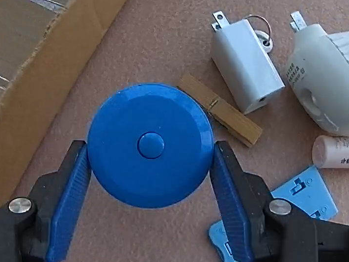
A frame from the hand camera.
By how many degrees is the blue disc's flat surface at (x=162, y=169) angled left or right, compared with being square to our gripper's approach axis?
left by 2 degrees
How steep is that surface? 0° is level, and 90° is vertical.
13 degrees
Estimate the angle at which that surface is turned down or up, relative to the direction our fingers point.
up by 25 degrees
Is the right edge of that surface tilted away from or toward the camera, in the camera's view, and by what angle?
away by 1 degree
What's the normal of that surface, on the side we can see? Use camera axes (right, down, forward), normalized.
[0.06, 0.02, -1.00]
